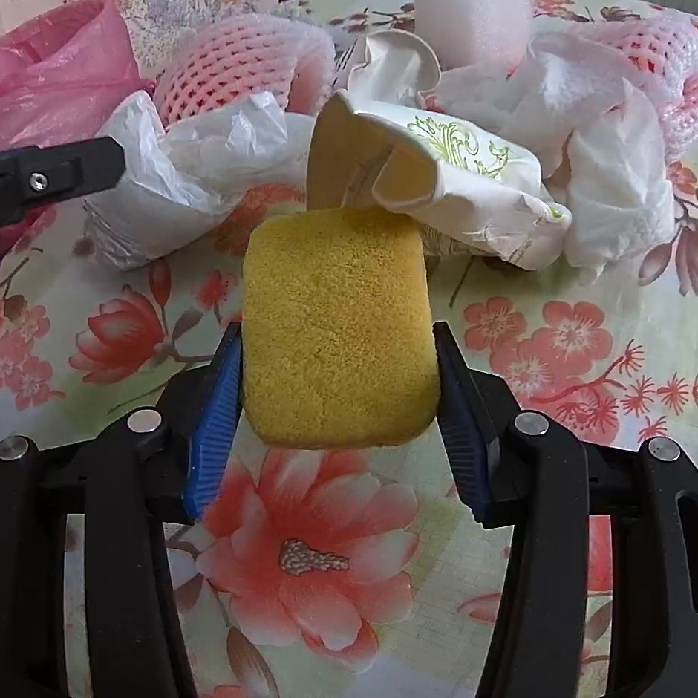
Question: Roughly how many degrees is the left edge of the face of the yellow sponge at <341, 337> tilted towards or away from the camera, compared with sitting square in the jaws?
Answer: 7 degrees away

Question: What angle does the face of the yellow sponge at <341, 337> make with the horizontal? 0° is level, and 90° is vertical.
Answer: 8 degrees

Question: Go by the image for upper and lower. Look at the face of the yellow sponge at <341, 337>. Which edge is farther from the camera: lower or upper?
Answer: upper

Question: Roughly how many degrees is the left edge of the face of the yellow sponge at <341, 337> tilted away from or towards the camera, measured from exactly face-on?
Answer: 6 degrees away

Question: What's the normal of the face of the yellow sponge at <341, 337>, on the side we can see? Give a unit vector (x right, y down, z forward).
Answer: (-0.09, -0.30, -0.95)

